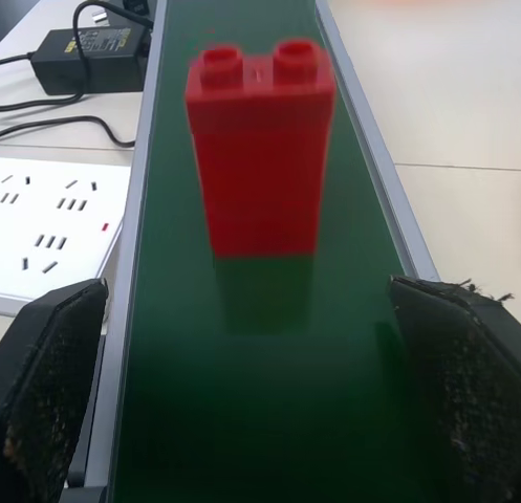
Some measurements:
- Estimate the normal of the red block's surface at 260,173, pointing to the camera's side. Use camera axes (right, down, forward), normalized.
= [-0.01, 0.72, -0.69]
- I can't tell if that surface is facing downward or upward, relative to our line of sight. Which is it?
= Downward
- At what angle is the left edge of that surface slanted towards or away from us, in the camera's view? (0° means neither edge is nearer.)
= 1 degree away from us
